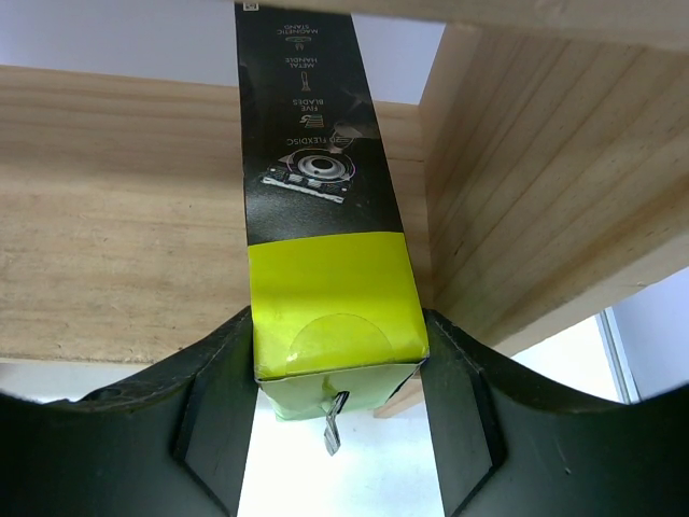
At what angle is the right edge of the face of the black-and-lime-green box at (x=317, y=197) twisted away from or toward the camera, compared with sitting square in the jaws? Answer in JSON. {"direction": "away", "degrees": 3}
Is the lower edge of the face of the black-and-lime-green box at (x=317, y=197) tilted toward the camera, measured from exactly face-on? Yes
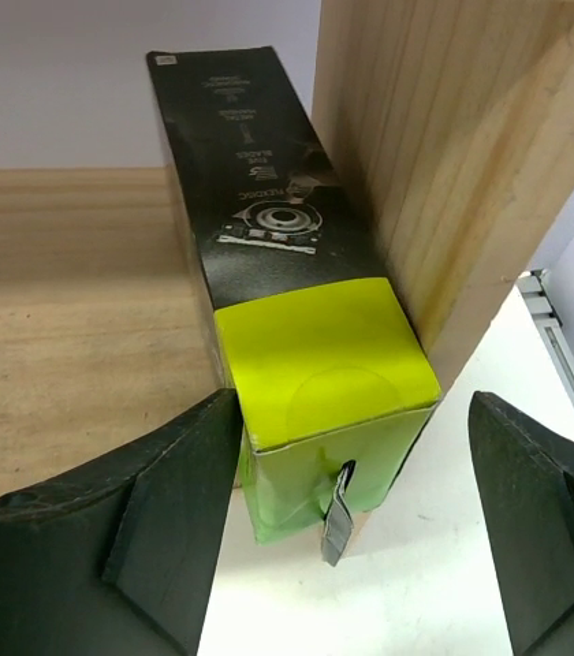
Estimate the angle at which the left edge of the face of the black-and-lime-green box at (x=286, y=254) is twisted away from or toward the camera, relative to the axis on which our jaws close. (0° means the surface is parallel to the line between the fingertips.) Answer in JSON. {"direction": "toward", "degrees": 6}
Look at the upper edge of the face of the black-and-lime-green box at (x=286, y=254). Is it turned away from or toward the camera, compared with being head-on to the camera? Away
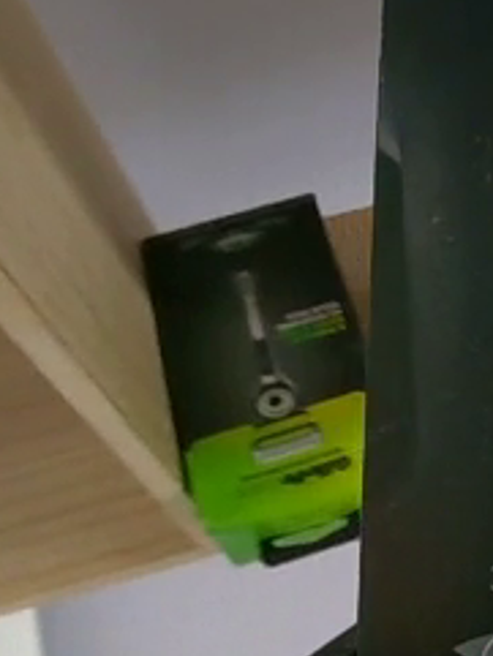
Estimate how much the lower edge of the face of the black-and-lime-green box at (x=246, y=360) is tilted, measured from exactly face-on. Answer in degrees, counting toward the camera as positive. 31
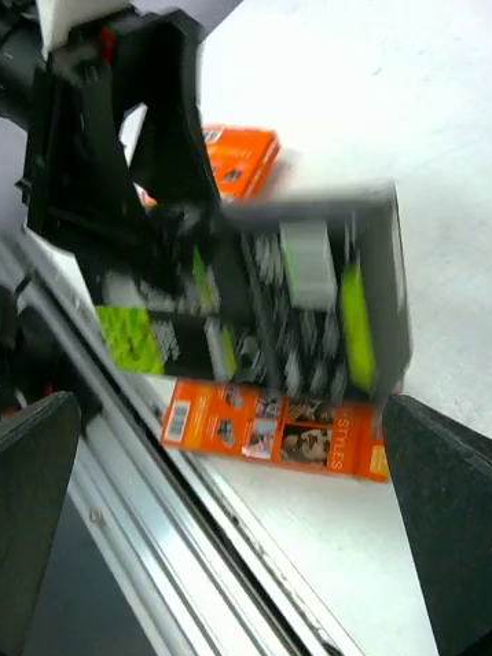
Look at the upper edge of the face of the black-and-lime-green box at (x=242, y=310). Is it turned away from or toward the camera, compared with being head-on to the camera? Toward
